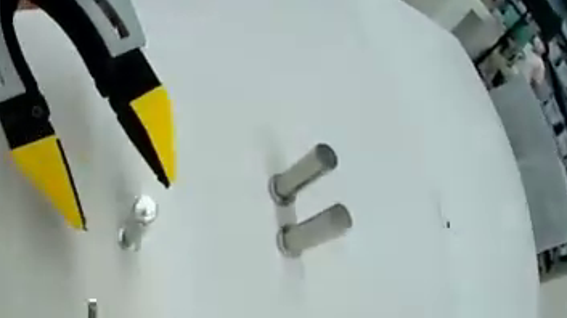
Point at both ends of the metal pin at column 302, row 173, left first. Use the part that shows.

column 271, row 196 and column 333, row 150

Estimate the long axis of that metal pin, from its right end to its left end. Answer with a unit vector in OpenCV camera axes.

[-0.52, 0.43, 0.74]

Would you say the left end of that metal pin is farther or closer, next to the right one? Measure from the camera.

Farther

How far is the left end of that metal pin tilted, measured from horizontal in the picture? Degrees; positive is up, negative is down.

-36

